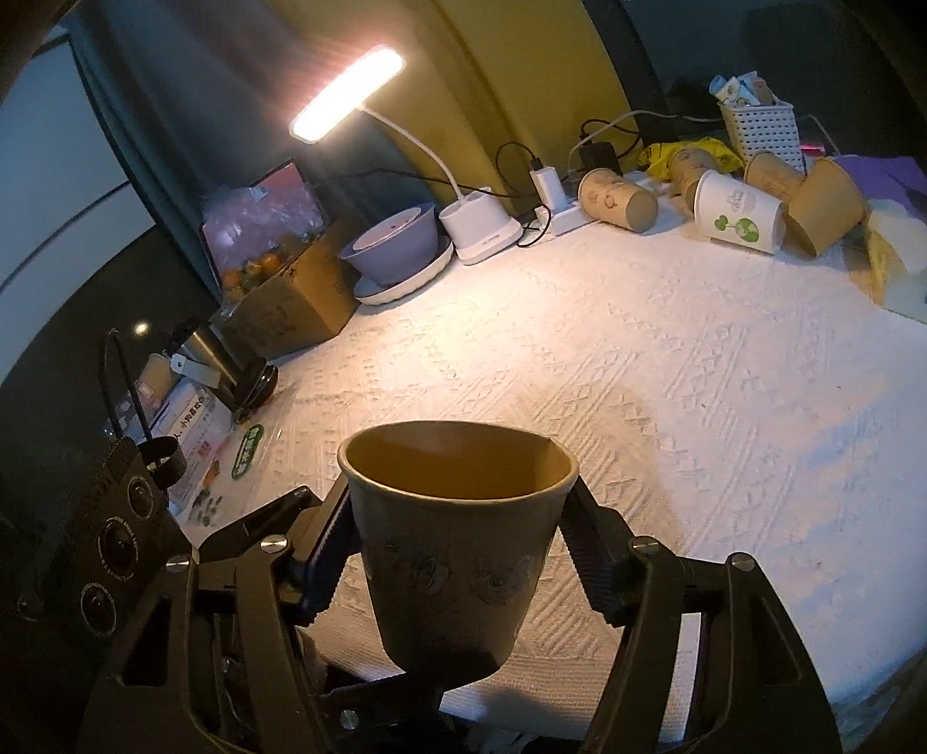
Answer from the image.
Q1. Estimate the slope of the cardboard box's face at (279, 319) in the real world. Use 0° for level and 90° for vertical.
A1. 86 degrees

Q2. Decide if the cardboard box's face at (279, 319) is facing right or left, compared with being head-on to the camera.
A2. left

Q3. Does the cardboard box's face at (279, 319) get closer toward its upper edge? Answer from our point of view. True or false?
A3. true

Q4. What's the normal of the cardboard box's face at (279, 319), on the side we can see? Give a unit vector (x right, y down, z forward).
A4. (-0.13, 0.75, -0.65)

